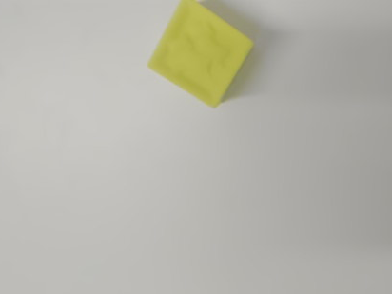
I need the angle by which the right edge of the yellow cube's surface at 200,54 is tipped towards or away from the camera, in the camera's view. 5° towards
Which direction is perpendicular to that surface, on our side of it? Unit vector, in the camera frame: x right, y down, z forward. (-0.09, 0.17, -0.98)
